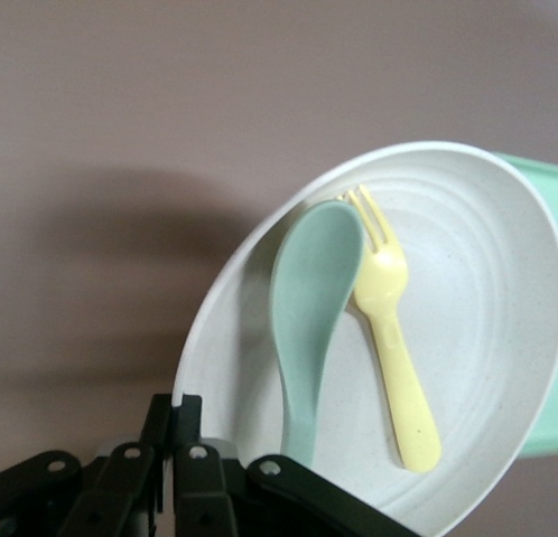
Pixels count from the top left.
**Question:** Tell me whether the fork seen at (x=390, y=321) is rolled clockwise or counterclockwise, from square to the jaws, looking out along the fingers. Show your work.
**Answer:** Ends: lower (x=417, y=472); upper (x=365, y=184)
Axis, upper to lower (right, down, forward): [0.24, 0.91, 0.35]
Fingers: [-0.17, -0.08, 0.98]
Result: counterclockwise

